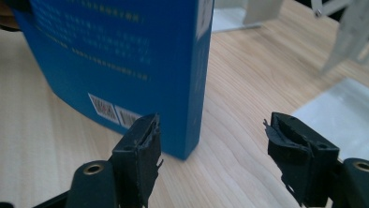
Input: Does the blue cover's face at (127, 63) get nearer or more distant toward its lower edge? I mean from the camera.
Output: More distant
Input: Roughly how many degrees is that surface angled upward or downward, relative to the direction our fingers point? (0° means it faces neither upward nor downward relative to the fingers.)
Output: 22° downward
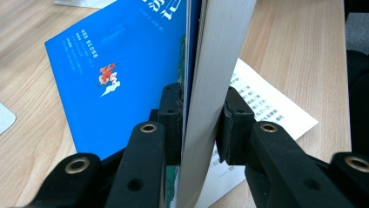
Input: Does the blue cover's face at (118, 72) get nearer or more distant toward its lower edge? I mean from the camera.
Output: Nearer
